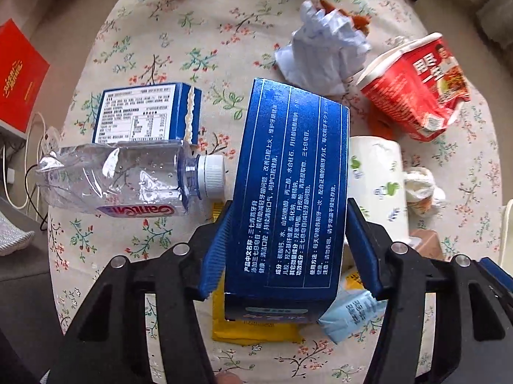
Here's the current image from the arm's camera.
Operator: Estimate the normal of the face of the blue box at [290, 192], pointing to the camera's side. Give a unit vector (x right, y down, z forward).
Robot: x=0.08, y=-0.05, z=-1.00
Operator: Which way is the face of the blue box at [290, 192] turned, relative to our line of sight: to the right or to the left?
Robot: to the right
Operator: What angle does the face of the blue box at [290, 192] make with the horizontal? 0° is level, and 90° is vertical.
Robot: 2 degrees
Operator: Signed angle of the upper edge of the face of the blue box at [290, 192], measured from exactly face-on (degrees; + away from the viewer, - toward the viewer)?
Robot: 3
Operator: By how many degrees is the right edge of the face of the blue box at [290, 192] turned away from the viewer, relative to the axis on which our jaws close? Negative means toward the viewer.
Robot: 12
